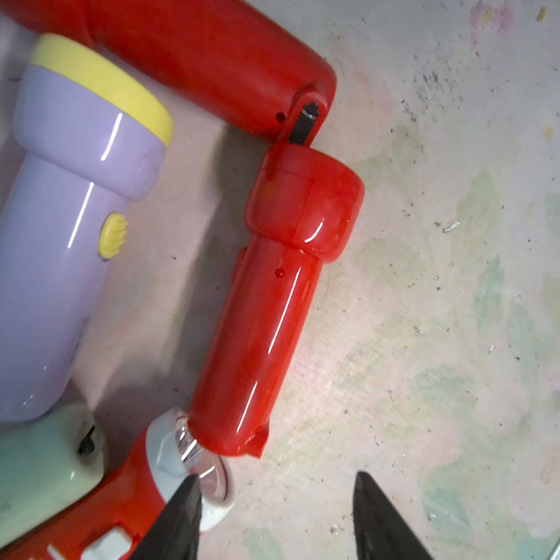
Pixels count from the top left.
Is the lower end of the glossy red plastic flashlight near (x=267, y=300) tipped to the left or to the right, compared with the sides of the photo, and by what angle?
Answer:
17° left.
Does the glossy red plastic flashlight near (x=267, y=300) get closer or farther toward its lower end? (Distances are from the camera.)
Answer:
Farther.
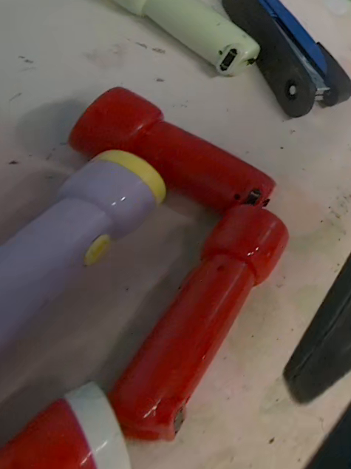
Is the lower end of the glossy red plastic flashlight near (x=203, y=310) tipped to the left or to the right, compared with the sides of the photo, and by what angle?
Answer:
30° left.
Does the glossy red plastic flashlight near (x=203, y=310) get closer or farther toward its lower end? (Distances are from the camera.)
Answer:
Closer.
